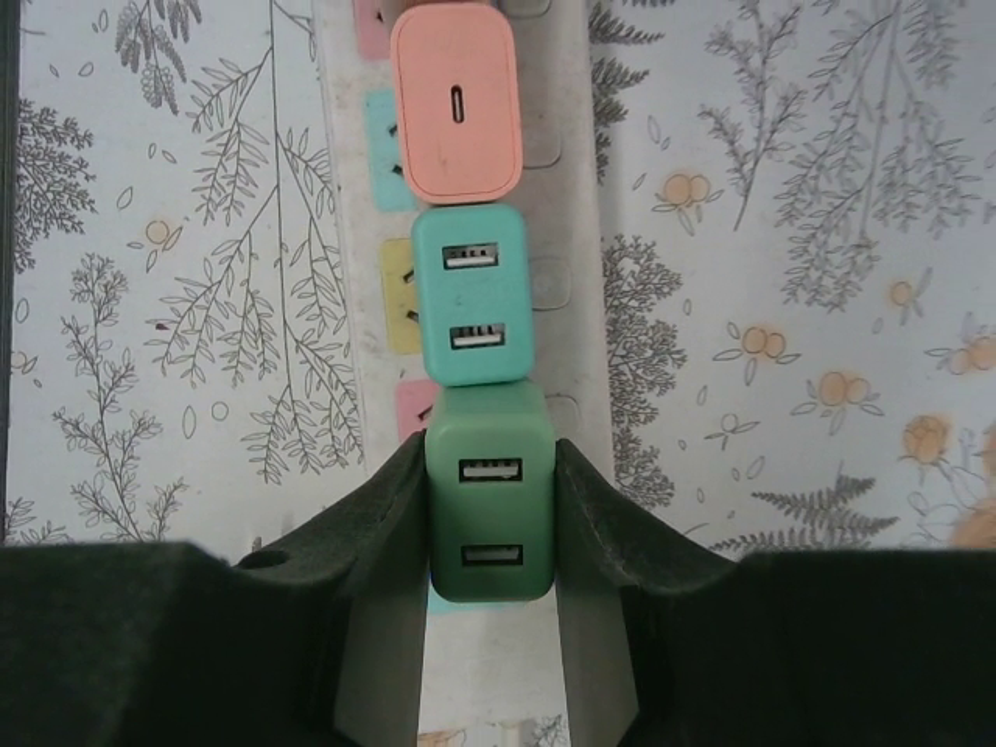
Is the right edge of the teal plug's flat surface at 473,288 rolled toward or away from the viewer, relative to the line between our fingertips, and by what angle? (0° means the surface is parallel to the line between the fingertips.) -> 6 degrees away
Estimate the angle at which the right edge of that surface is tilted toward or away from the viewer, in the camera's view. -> 3 degrees away
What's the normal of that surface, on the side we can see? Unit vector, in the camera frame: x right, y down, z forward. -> (0.09, 0.13, -0.99)
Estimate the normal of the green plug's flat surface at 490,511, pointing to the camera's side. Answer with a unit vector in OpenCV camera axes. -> (0.03, 0.16, -0.99)
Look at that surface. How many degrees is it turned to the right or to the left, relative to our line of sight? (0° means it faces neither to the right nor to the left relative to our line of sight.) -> 1 degree right
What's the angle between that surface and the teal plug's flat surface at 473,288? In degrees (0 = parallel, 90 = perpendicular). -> 4 degrees
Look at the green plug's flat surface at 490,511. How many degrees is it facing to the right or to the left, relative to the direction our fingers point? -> 3 degrees right
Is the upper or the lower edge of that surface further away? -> lower
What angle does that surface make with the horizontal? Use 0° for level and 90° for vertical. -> 3 degrees
